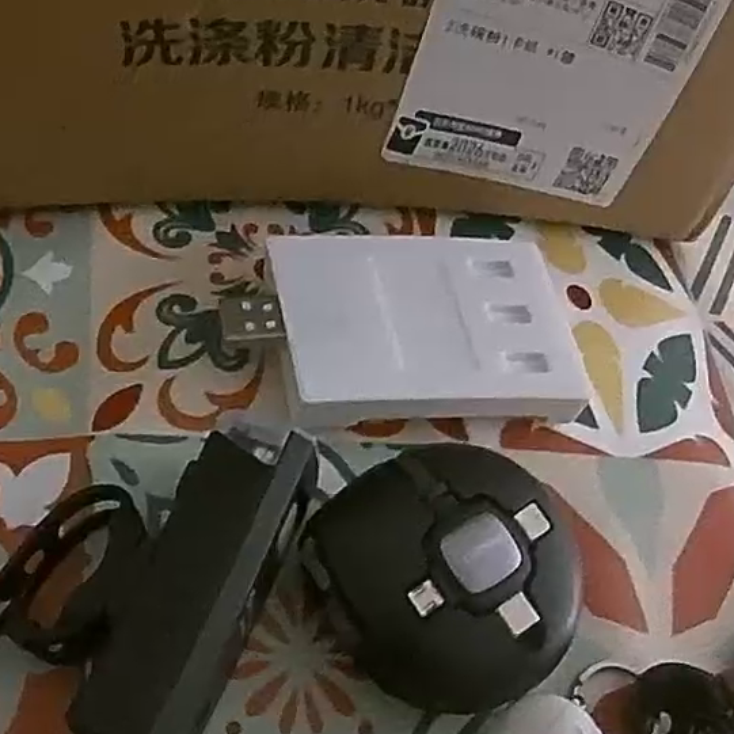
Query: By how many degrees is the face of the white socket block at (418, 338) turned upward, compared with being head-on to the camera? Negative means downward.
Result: 36
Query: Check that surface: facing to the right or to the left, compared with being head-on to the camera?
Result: To the right.
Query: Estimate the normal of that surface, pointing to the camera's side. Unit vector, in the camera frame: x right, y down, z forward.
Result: [0.22, -0.54, -0.81]
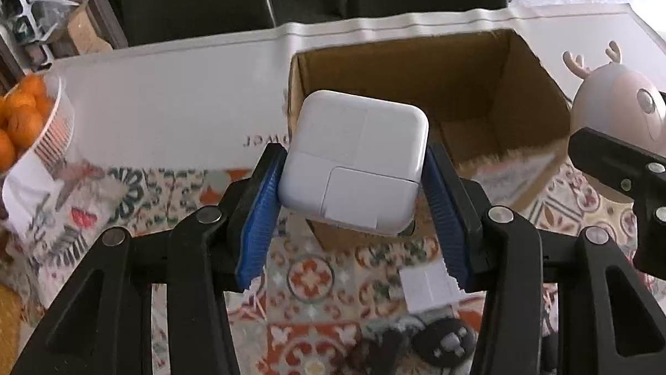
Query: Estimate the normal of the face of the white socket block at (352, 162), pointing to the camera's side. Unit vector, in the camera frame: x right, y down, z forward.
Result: [-0.09, -0.14, -0.99]
